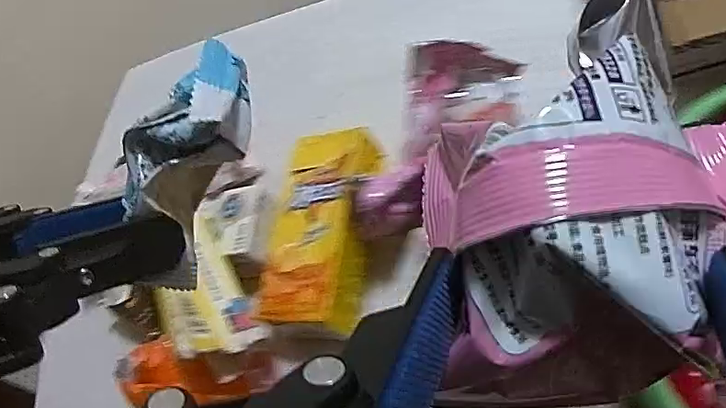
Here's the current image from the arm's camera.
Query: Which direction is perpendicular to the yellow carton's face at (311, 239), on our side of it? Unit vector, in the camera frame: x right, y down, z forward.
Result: x=-0.49, y=-0.47, z=-0.74
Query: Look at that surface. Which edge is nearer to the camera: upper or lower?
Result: Lower.
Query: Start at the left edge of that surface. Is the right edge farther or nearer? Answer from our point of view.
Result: Nearer.
